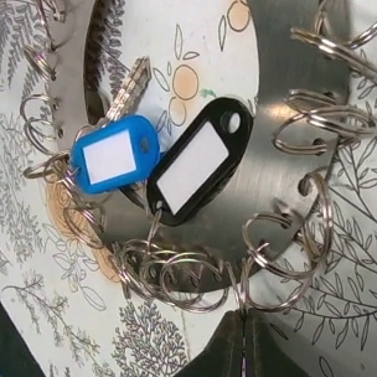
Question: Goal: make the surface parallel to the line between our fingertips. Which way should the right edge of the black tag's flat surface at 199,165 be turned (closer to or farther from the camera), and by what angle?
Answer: Turn it farther from the camera by 39°.

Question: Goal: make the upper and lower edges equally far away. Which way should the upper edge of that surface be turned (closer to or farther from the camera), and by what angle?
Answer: Turn it closer to the camera by 4°.

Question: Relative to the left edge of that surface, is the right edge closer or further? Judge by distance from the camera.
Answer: Closer.

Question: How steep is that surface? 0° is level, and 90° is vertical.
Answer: 6°.

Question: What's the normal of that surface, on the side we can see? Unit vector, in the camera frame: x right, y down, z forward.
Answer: [-0.72, -0.01, -0.69]

